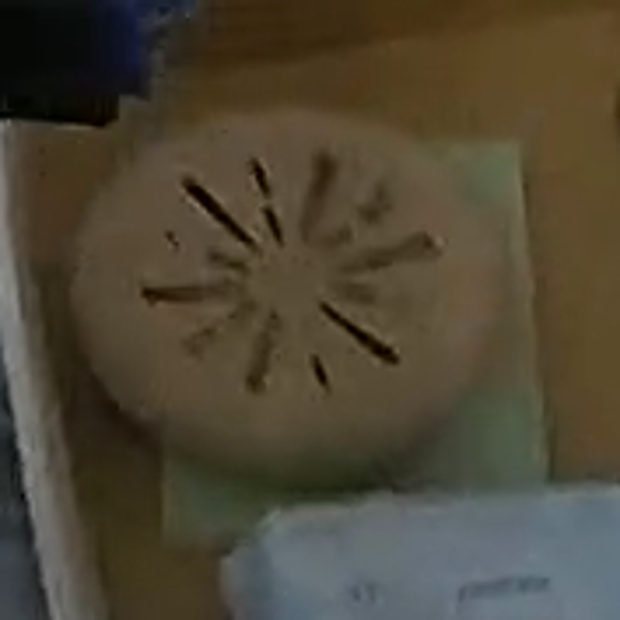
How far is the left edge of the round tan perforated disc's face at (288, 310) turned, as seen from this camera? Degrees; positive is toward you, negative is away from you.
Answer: 0
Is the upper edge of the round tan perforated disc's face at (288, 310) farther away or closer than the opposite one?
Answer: farther away
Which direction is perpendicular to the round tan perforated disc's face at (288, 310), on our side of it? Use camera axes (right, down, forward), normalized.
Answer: [0.01, -0.39, -0.92]
